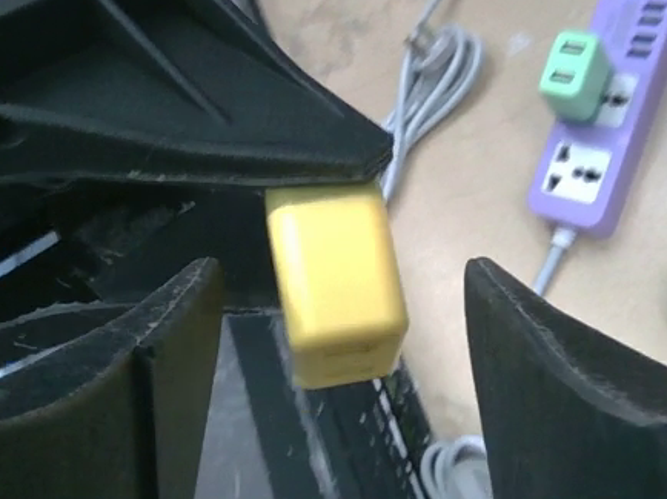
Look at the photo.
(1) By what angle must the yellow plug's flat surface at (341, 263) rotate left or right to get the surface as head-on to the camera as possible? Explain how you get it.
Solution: Normal (right, down, forward): (-0.02, -0.30, -0.95)
Result: 0 degrees.
